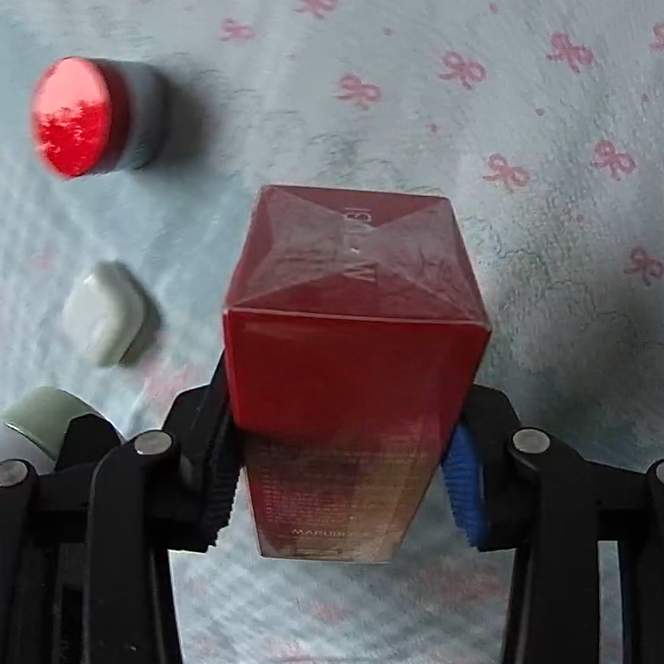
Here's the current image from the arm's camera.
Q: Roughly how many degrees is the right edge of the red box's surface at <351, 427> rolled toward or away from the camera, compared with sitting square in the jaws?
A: toward by 1 deg
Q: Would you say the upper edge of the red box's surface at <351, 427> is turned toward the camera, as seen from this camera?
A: yep
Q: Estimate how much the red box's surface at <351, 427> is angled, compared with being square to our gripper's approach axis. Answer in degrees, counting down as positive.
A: 14
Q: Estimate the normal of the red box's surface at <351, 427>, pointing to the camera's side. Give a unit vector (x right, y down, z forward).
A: x=-0.02, y=0.66, z=-0.75
